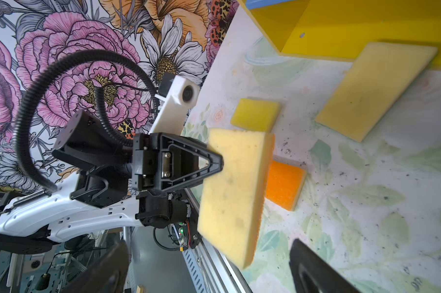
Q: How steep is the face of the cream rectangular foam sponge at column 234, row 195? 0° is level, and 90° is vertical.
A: 14 degrees
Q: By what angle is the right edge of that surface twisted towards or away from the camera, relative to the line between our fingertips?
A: 48 degrees towards the camera
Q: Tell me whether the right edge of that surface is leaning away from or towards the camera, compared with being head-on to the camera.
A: towards the camera
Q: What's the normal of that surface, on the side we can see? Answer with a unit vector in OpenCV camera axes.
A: [-0.68, -0.05, -0.73]
